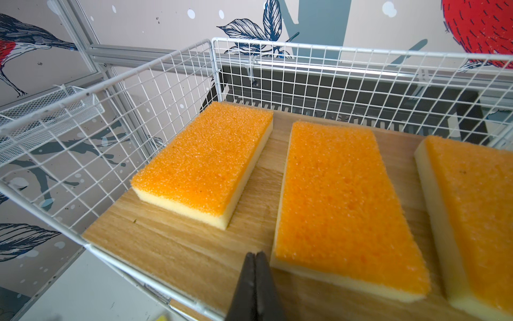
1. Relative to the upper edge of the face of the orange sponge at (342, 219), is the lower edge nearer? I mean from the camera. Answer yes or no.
Yes
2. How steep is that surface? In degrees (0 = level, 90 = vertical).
1 degree
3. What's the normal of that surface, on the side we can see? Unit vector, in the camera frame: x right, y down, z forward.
[-0.03, -0.73, -0.69]
